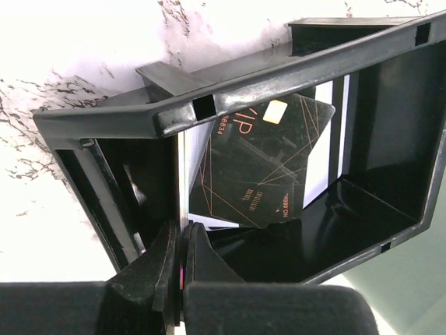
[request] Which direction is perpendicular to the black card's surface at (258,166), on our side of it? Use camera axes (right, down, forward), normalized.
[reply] x=0.18, y=0.53, z=-0.83
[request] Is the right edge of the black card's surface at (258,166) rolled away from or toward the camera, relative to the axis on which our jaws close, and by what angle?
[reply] 7° away.
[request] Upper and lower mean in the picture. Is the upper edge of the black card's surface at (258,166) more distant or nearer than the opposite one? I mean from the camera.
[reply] Nearer.
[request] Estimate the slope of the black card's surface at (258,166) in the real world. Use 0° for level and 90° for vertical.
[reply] 15°.
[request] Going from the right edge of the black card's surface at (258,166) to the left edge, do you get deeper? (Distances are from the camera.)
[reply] Nope.
